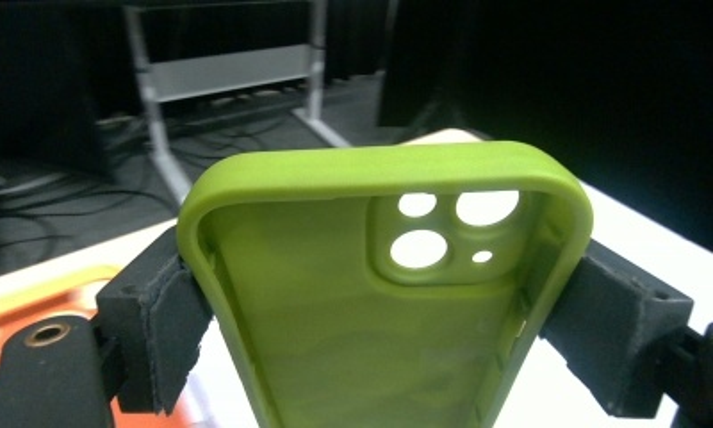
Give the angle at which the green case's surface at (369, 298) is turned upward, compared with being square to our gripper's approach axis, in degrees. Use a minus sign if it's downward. -15
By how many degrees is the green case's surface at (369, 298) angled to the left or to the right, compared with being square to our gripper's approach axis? 1° to the right
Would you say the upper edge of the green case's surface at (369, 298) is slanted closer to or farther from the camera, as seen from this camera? closer to the camera
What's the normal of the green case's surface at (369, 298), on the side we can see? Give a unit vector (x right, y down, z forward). x=0.06, y=0.54, z=-0.84
